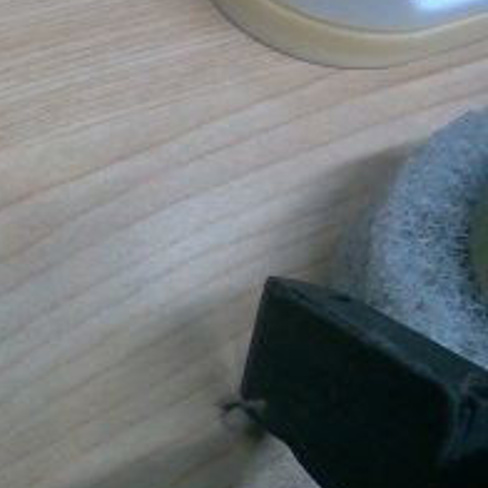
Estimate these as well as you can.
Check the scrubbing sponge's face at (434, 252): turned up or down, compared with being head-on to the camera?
up

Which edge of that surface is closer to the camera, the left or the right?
the left edge

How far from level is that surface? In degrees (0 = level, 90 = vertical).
7°

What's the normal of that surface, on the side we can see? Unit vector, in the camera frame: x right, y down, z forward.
[0.31, -0.48, -0.82]

